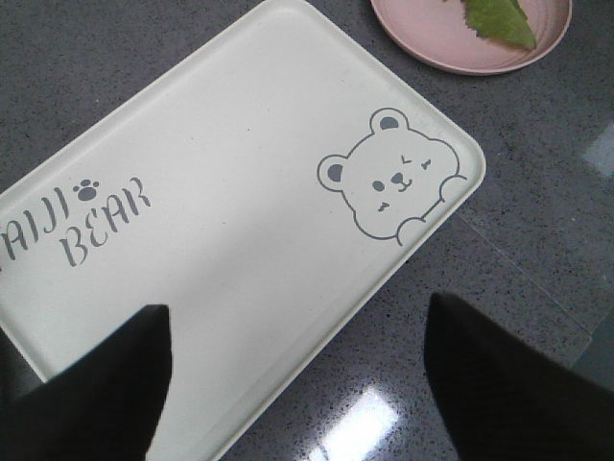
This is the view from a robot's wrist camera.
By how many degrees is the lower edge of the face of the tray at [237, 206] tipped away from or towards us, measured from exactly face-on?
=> towards by 21°
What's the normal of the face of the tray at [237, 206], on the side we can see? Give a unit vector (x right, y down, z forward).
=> x=0.05, y=-0.30, z=-0.95
